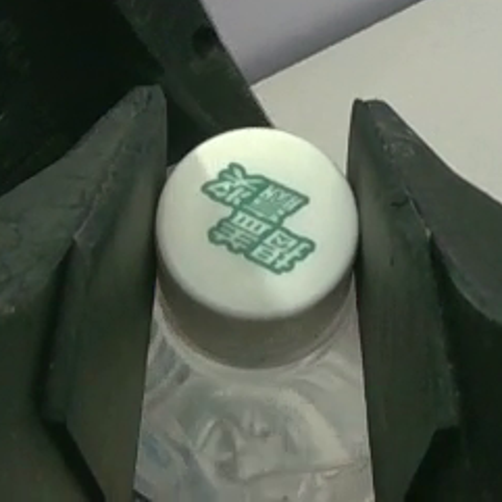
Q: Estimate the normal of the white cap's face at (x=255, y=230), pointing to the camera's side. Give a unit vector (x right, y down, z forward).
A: [-0.05, -0.32, -0.95]
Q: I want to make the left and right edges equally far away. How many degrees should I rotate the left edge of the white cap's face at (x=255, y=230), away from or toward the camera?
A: Turn it 3 degrees toward the camera.
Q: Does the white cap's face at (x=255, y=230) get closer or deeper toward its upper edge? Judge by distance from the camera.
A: Deeper.
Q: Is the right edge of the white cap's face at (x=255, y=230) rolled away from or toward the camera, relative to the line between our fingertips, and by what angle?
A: 2 degrees toward.
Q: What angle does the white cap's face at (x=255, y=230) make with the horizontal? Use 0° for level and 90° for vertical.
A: 13 degrees.
